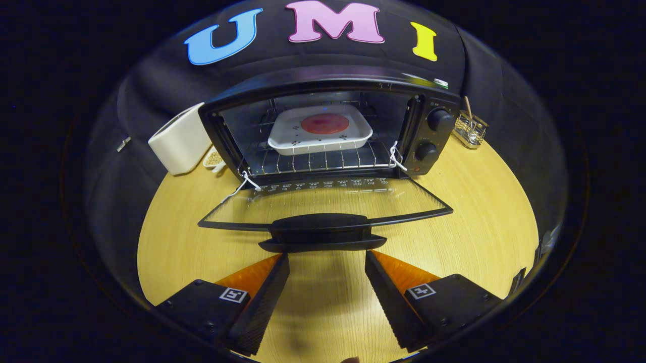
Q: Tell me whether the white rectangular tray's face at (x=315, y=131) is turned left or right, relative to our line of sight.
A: left
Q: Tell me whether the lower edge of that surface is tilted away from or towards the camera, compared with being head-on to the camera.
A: towards
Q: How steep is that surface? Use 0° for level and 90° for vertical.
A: 4°
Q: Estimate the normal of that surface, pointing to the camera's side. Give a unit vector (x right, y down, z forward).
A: x=-0.08, y=-0.58, z=-0.81
